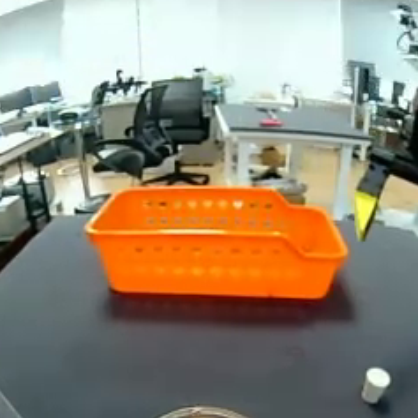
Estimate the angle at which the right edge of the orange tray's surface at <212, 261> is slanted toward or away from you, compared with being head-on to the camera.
5° toward me

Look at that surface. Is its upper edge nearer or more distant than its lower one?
Nearer

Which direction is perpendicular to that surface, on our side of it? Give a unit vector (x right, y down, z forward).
x=-0.08, y=0.51, z=-0.86

